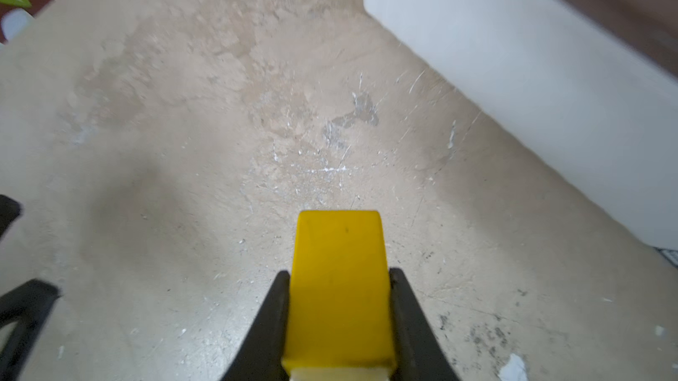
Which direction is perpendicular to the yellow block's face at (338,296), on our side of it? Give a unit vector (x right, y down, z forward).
x=0.01, y=-0.58, z=-0.81
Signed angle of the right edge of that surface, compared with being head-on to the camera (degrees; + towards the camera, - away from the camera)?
-1
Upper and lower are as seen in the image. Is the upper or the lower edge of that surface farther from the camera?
the upper edge
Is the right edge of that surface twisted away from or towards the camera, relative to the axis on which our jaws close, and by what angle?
0 degrees
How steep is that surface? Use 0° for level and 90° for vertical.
32 degrees
